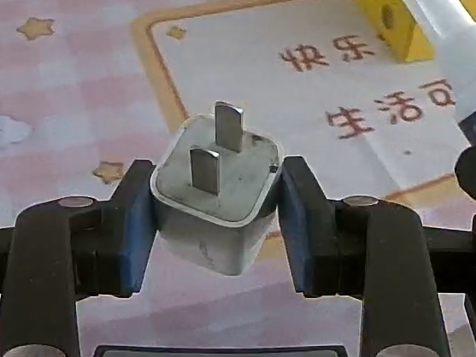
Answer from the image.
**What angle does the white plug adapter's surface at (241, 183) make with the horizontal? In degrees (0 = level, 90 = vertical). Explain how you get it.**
Normal (right, down, forward): [0.03, -0.55, -0.83]
Up: [0.07, -0.65, -0.76]
Result: 7 deg

